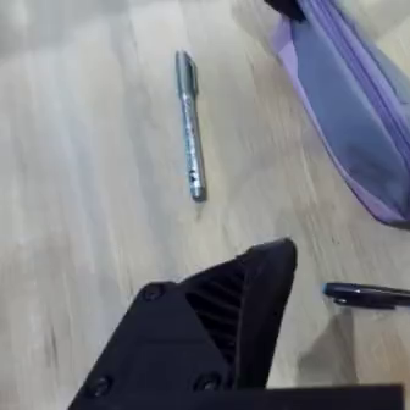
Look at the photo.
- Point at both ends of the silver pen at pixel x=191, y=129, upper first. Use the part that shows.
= x=183, y=51 and x=199, y=201
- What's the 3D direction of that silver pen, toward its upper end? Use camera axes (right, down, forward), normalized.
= (-0.09, -0.93, 0.37)
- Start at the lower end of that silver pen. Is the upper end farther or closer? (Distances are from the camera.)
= farther
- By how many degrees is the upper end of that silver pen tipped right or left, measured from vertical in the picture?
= 6 deg left
